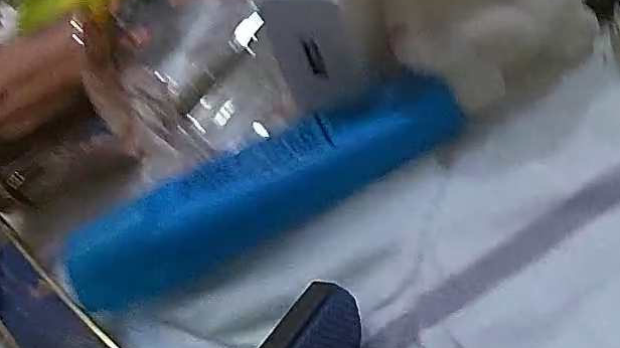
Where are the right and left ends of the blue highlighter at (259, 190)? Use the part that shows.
(452, 90) and (75, 295)
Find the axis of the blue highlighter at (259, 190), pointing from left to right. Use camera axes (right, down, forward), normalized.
x=0.89, y=-0.46, z=-0.01
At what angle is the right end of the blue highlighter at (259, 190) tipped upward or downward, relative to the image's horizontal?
Up by 29 degrees.
